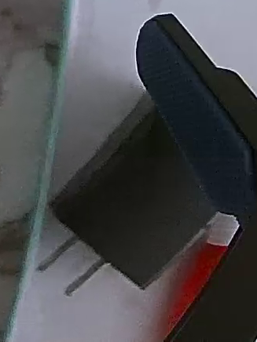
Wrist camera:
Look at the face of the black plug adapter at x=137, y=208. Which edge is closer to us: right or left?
the left edge
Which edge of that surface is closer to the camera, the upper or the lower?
the upper edge
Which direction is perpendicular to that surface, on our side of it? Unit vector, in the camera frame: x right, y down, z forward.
[0.22, 0.12, -0.97]
